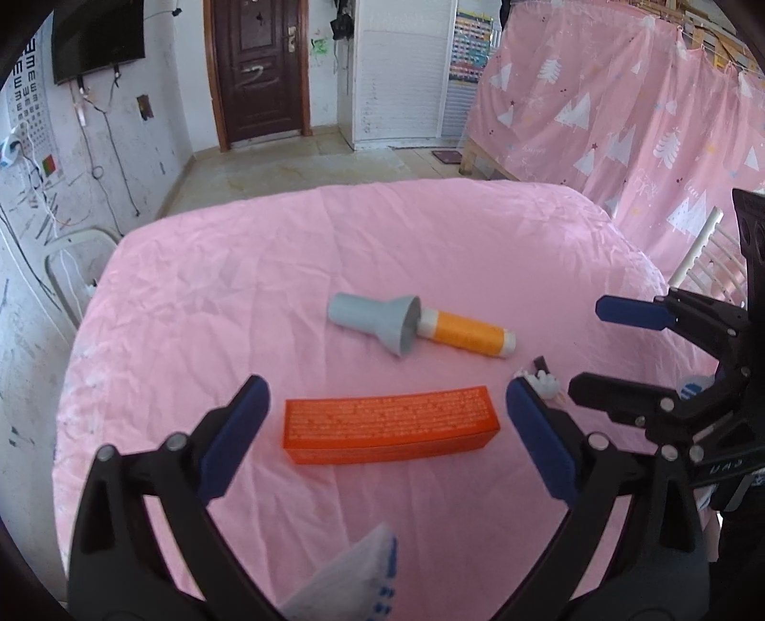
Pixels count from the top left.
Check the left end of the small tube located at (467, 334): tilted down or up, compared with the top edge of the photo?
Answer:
Up.
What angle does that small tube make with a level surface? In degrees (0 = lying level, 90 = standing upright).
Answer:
1 deg.
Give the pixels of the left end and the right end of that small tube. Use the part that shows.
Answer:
(419, 321) and (515, 347)
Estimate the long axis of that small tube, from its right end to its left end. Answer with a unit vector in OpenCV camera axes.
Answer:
x=-0.96, y=-0.26, z=0.12
